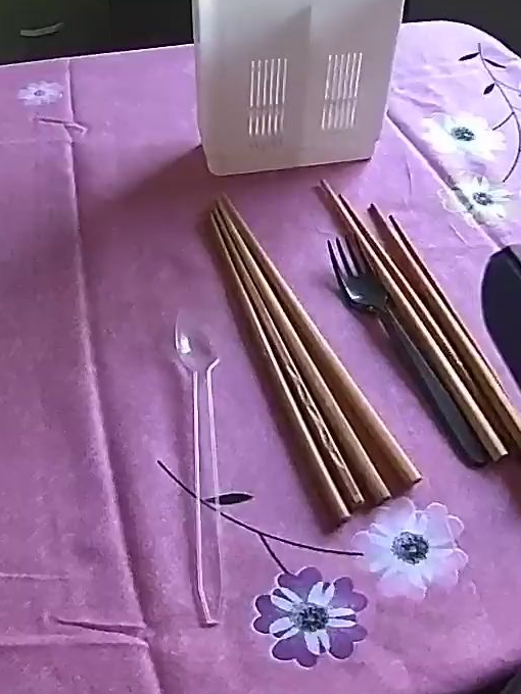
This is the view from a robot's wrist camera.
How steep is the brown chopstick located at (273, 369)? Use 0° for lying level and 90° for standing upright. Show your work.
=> Ends: upper (209, 211); lower (340, 523)
Axis, lower to upper (right, down, forward): [-0.31, -0.77, 0.55]
Up: [0.05, -0.59, -0.80]
Result: 0°
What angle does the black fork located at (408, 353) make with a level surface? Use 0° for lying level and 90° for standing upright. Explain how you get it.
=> Ends: upper (331, 239); lower (483, 465)
Axis, lower to upper (right, down, forward): [-0.36, -0.77, 0.53]
Up: [0.05, -0.59, -0.80]
Result: 1°
